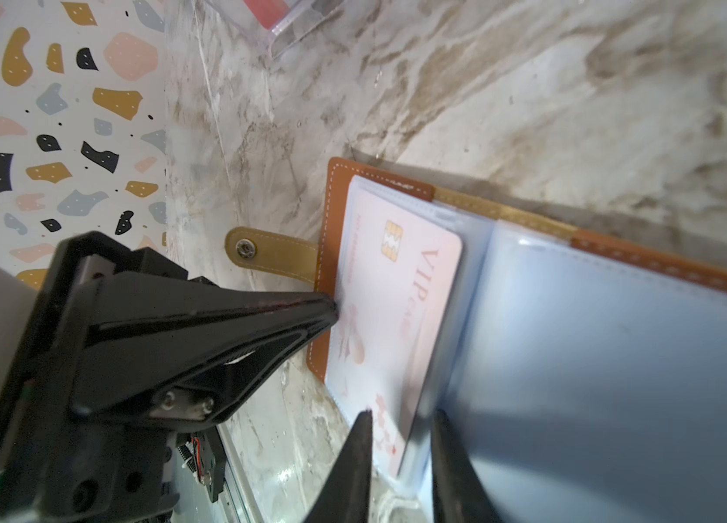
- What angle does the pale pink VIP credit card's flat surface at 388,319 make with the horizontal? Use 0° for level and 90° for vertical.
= 5 degrees.
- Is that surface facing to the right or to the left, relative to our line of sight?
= Left.
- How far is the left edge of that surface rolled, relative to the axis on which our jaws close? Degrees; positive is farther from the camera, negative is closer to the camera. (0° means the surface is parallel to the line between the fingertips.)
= 49
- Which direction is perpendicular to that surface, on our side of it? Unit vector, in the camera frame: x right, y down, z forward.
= (-0.83, 0.05, -0.56)
